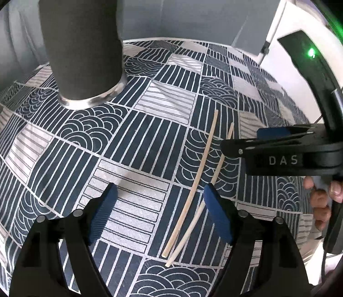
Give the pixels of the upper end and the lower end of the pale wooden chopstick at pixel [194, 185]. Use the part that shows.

[217, 109] and [163, 257]

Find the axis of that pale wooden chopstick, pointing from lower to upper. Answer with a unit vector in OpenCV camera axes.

[0.38, -0.77, 0.51]

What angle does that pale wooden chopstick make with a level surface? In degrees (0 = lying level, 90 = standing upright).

1°

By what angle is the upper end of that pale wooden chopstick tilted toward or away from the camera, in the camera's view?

29° away

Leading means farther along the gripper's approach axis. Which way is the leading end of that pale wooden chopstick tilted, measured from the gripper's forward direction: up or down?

Up

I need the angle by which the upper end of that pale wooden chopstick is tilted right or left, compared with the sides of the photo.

20° right

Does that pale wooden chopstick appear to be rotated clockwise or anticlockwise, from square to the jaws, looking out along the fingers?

Clockwise

